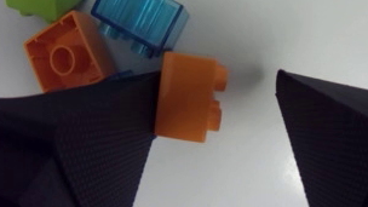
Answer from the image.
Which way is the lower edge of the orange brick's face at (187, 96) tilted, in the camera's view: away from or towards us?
away from us
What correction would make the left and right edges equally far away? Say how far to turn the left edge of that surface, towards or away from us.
turn it 5° towards us
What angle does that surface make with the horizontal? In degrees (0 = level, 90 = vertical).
2°
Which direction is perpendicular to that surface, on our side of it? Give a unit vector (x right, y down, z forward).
[-0.10, 0.23, -0.97]
